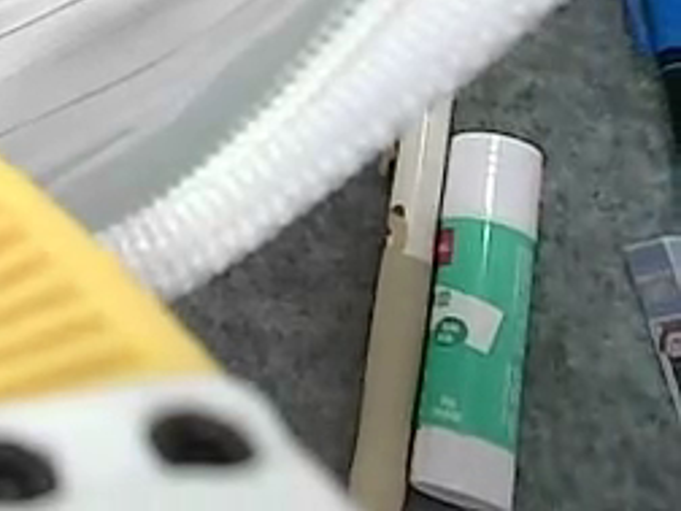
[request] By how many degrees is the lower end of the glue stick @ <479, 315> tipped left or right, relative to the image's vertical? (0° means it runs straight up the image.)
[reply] 6 deg left
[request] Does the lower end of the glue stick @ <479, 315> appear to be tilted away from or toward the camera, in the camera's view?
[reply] Toward
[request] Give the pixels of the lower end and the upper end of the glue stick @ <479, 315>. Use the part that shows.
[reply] <458, 508> and <496, 133>
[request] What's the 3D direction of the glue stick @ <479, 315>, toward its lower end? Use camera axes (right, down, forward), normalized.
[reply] [-0.19, 0.94, -0.27]
